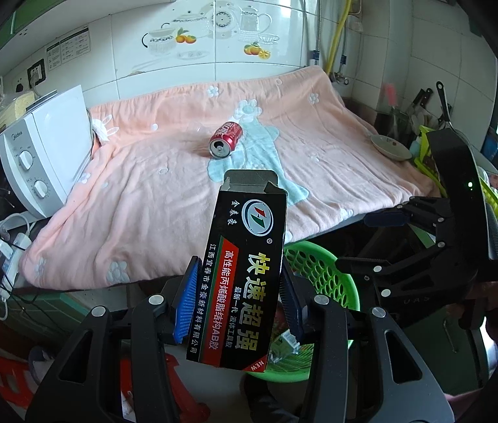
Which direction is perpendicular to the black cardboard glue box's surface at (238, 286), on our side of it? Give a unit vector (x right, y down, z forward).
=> (0.00, -0.45, -0.89)
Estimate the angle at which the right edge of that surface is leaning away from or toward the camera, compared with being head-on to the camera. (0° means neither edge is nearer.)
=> toward the camera by 3 degrees
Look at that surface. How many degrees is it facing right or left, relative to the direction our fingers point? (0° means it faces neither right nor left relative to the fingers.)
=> left by 5 degrees
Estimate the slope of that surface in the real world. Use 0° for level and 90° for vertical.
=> 19 degrees
